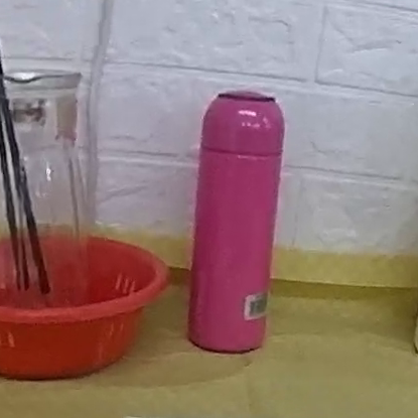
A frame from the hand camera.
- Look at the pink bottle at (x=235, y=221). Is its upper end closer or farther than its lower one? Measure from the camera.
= Closer.
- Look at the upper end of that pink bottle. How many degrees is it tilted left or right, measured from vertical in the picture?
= Right by 3 degrees.
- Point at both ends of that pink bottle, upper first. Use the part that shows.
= (x=243, y=91) and (x=228, y=351)
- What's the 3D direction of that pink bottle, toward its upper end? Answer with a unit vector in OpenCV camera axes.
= (0.04, -0.98, -0.20)
